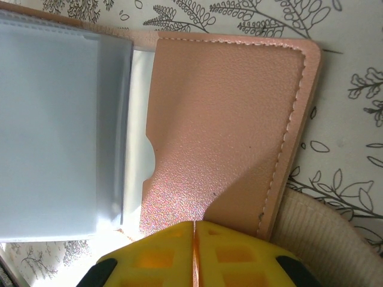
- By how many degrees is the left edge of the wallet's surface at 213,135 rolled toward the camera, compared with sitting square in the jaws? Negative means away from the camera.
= -37
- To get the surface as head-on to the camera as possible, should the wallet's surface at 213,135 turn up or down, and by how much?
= turn it up by 6 deg
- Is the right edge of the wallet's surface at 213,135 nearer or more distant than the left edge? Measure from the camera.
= nearer
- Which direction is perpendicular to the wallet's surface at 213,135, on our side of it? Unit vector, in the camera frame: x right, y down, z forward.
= (-0.61, 0.12, -0.78)
